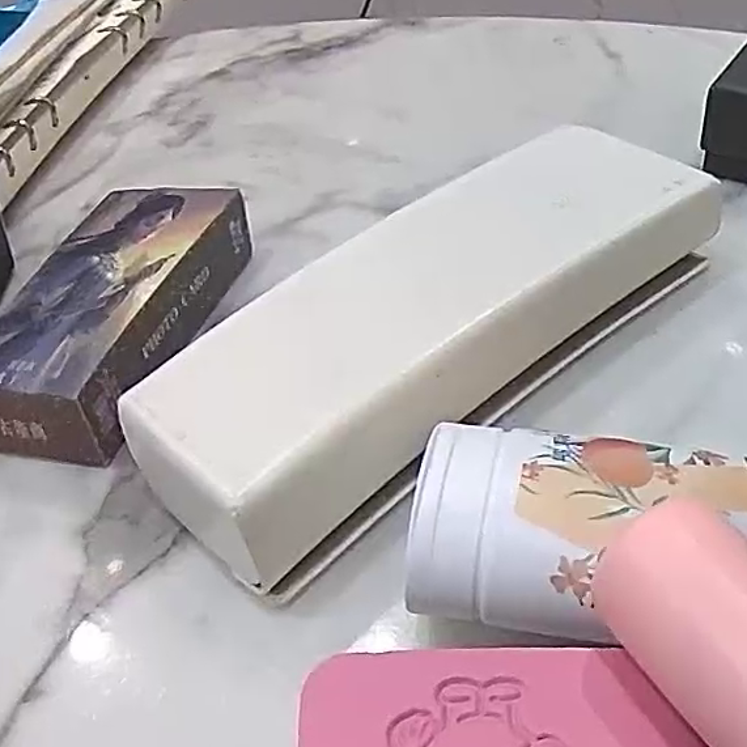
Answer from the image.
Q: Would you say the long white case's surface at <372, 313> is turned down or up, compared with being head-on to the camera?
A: Up.
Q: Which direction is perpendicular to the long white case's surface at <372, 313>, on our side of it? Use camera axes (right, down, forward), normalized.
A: [-0.16, -0.76, -0.63]
